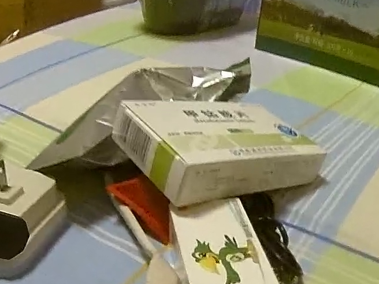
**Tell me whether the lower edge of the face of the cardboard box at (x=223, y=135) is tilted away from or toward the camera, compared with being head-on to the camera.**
toward

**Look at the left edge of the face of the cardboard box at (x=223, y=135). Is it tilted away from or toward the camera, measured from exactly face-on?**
toward

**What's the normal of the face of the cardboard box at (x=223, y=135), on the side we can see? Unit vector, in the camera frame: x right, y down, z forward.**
[0.29, -0.84, -0.45]

